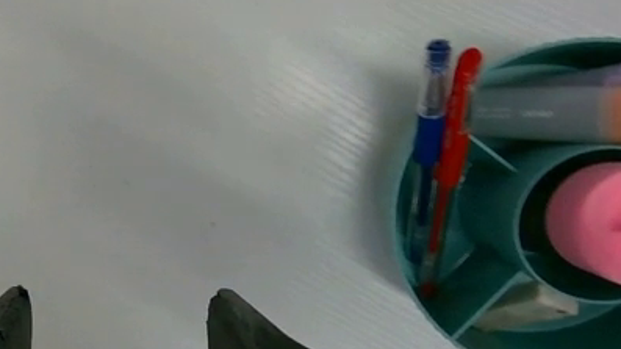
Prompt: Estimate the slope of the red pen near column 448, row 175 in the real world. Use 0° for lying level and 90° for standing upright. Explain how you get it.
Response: Ends: lower column 426, row 297; upper column 469, row 47
Axis, upper to lower (right, down, forward): x=0.04, y=0.72, z=0.69
Up: x=0.01, y=0.06, z=-1.00
Result: 40°

